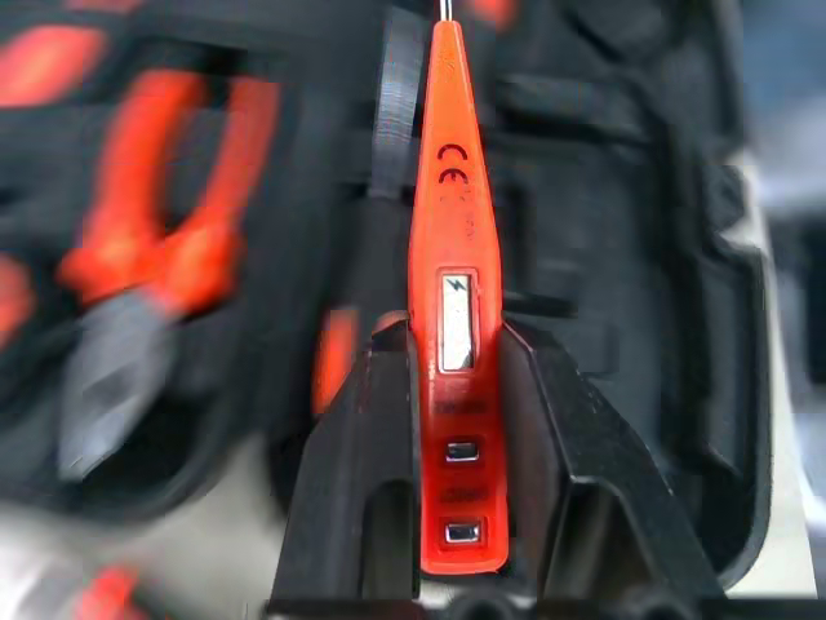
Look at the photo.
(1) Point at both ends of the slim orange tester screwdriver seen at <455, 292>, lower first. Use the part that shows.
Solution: <464, 574> and <445, 0>
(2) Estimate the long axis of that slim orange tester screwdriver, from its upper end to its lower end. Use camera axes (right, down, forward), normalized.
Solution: (0.02, 0.99, -0.15)
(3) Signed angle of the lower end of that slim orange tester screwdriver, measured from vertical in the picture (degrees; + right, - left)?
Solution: 2
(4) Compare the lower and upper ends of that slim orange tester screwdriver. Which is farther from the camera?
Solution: the upper end
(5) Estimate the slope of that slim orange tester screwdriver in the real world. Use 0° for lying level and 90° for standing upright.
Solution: 13 degrees
